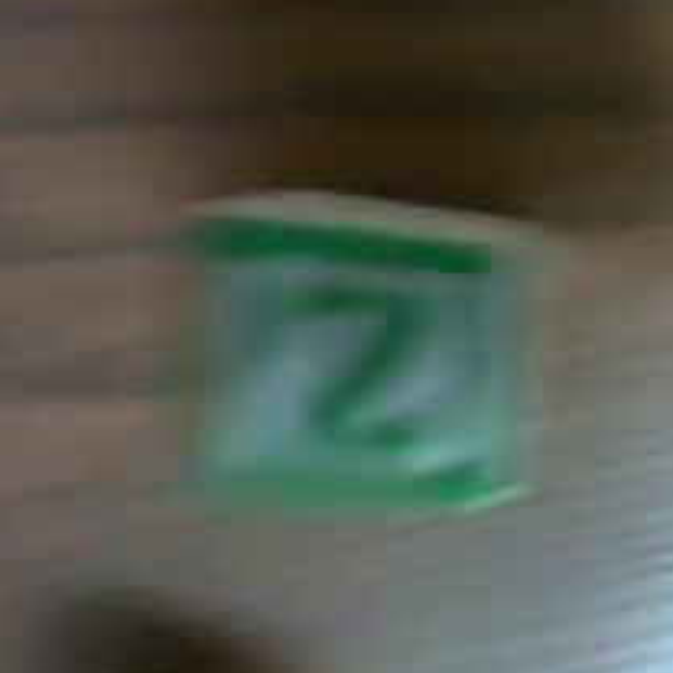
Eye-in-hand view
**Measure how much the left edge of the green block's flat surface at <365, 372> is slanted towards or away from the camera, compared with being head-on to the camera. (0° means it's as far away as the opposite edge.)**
Away by 12 deg

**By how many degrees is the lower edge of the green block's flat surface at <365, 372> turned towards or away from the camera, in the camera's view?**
Away by 12 deg

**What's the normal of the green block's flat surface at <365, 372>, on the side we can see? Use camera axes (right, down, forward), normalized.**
x=-0.22, y=0.17, z=-0.96

